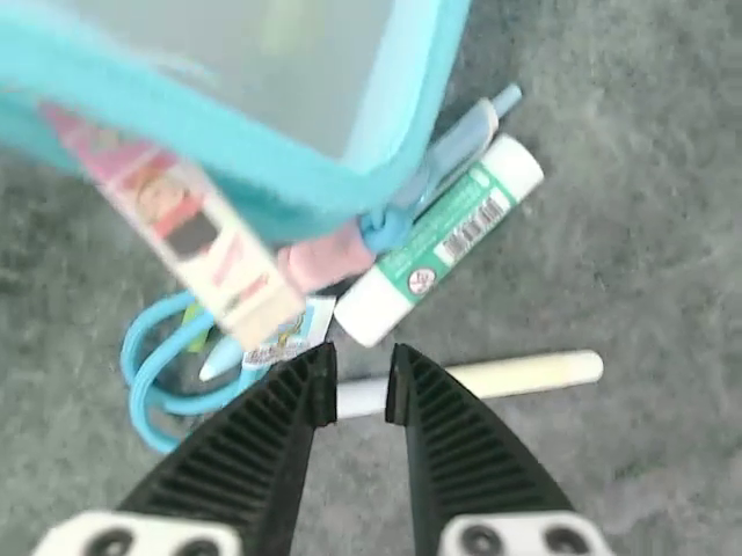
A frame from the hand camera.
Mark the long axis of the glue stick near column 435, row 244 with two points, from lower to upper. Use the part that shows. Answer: column 348, row 333 and column 528, row 150
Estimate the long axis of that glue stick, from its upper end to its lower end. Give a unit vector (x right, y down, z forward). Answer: x=-0.69, y=0.71, z=0.14
